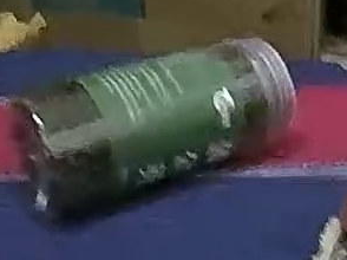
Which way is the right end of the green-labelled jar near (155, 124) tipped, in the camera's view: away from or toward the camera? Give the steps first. Ends: right (293, 80); left (21, 175)
Axis, left to right (right, down, forward): [0.83, -0.29, 0.48]
Result: Away.
